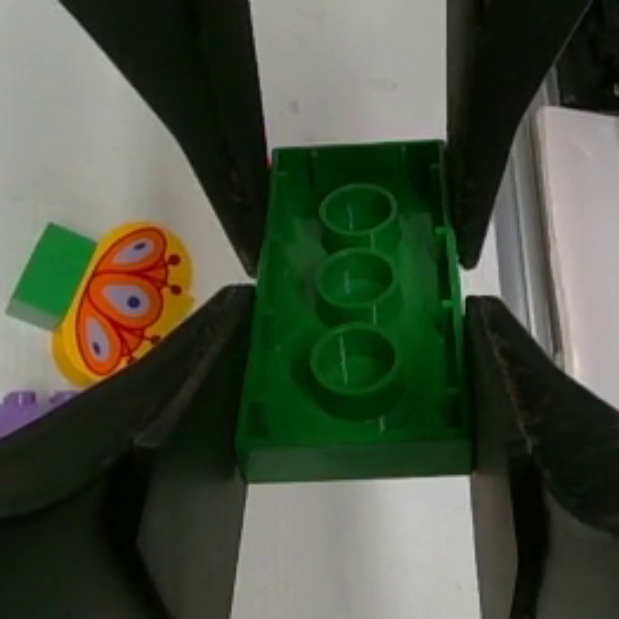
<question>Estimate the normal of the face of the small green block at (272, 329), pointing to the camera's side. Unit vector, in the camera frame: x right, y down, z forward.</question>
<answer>(-0.10, -0.65, -0.76)</answer>
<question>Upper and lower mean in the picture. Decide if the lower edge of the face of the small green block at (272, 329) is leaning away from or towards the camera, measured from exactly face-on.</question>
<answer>towards the camera</answer>
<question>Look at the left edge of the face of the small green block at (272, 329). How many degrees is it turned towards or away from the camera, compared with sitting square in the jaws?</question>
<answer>away from the camera by 2 deg</answer>
